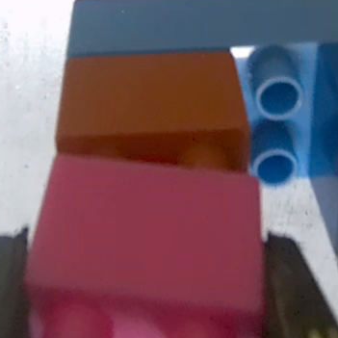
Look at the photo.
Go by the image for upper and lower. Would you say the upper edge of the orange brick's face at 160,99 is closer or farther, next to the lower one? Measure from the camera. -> Farther.
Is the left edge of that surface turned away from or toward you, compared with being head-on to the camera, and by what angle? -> Away from me by 5 degrees.
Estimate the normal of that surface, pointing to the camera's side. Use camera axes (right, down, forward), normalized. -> x=-0.05, y=-0.66, z=-0.75
